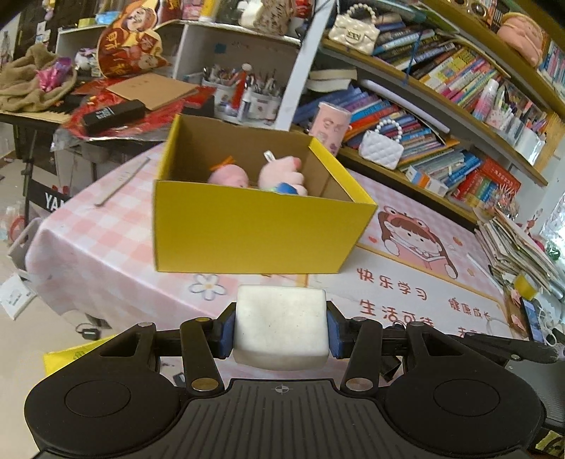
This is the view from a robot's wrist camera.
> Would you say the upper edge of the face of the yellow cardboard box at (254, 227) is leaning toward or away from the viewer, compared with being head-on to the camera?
Toward
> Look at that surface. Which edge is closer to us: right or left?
Left
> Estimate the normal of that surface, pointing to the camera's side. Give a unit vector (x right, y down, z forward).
x=0.25, y=0.66, z=-0.71
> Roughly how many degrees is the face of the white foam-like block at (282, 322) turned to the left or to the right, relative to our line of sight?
1° right
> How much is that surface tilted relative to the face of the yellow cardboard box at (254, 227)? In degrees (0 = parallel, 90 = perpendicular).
82°
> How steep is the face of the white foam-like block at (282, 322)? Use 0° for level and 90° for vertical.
21°
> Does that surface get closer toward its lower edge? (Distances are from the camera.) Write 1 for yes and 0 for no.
1
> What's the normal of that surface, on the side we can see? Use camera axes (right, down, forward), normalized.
x=0.01, y=-0.64, z=-0.77
